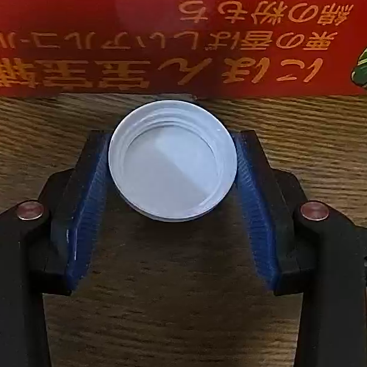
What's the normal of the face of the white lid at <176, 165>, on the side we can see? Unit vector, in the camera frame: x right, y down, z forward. x=0.10, y=-0.26, z=-0.96
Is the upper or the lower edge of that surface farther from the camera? The upper edge
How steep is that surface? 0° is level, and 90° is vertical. 3 deg
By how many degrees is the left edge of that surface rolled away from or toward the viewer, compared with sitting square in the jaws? 3 deg toward the viewer
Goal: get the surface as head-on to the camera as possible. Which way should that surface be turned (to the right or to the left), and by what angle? Turn it 5 deg to the left
